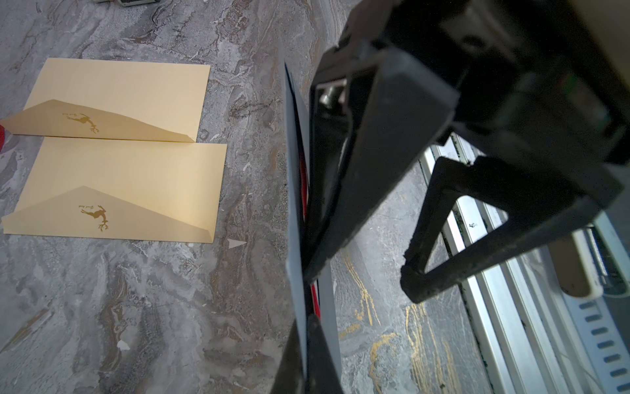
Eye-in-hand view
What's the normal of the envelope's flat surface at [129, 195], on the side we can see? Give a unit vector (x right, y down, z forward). x=0.03, y=-0.31, z=-0.95
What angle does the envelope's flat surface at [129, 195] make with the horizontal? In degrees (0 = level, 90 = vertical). 0°
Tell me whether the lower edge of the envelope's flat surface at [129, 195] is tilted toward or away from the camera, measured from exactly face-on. toward
